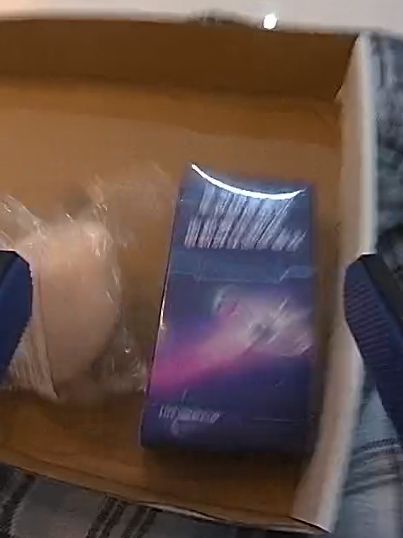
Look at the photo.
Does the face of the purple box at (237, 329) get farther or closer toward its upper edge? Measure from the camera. farther
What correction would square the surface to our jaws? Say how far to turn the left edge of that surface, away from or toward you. turn it 5 degrees toward me
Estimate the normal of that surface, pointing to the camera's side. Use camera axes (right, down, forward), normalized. x=-0.05, y=-0.42, z=-0.91
